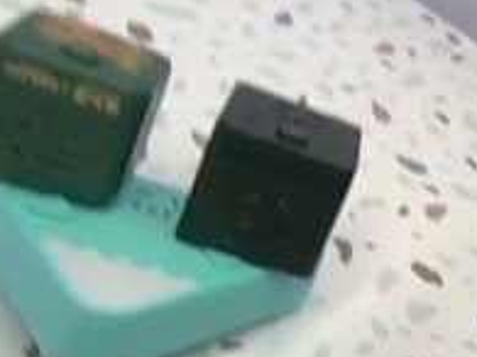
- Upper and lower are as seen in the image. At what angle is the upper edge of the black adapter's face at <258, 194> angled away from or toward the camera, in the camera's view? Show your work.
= Normal (right, down, forward): x=-0.14, y=0.40, z=-0.90
Result: Toward the camera by 25°
